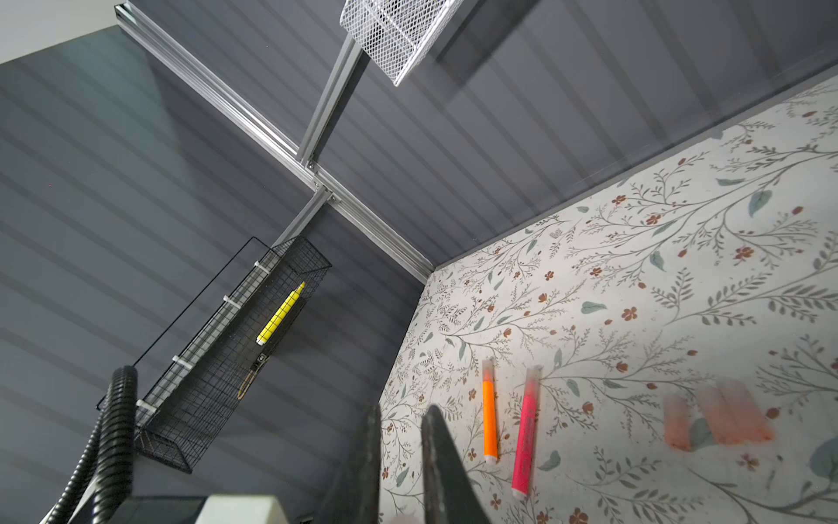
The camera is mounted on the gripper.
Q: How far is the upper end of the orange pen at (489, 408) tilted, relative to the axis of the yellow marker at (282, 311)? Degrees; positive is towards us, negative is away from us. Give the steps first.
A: Ends: upper (487, 359); lower (491, 464)
Axis, lower to upper (right, down, forward): x=0.14, y=-0.61, z=0.78
Other ends: upper (304, 282); lower (258, 344)
Other axis, lower to upper: x=0.38, y=-0.72, z=0.59
Result: -11
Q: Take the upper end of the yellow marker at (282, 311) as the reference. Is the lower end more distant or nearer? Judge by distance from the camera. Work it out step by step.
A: Ends: lower (258, 344); upper (304, 282)
Axis, upper to lower (right, down, forward): x=-0.38, y=0.72, z=-0.59
Result: nearer
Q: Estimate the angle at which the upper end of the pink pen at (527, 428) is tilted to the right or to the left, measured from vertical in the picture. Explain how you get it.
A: Ends: upper (534, 365); lower (519, 500)
Result: right by 6 deg
